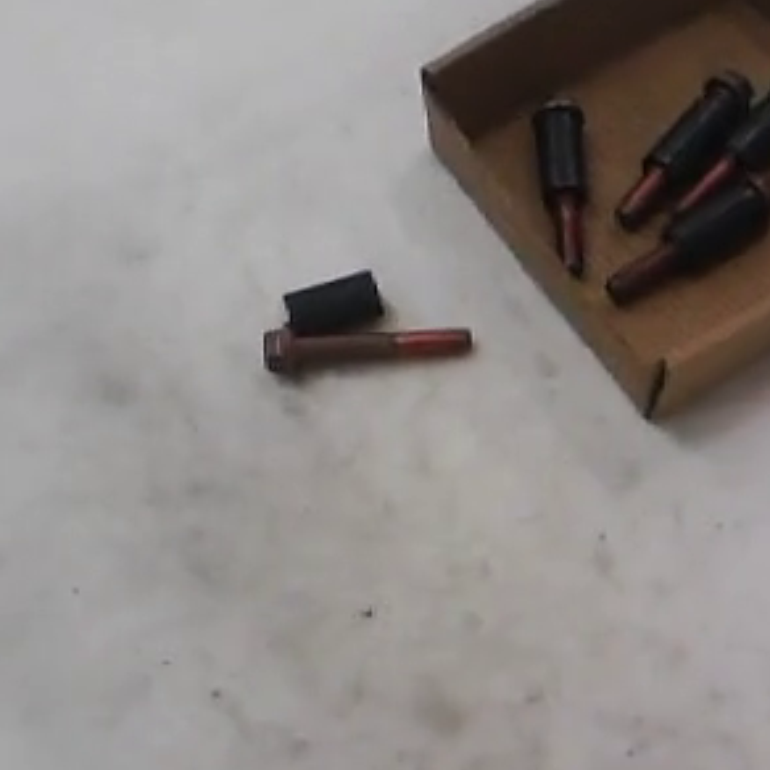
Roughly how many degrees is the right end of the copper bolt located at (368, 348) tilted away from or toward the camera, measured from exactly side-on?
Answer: 1° toward
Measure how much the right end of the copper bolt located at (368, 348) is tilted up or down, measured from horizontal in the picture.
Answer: 4° up
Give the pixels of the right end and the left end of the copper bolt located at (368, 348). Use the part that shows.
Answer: (471, 341) and (264, 355)
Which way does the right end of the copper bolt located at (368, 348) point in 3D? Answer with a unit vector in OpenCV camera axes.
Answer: (1.00, -0.08, 0.00)
